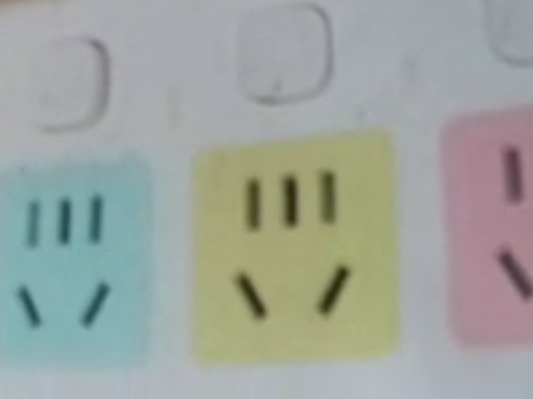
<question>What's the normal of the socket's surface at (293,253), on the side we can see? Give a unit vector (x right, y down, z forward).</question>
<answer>(-0.44, -0.16, -0.88)</answer>
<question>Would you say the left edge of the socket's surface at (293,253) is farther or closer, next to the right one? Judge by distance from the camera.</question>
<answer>Farther.</answer>
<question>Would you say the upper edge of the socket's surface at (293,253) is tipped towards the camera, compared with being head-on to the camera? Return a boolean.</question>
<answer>False</answer>
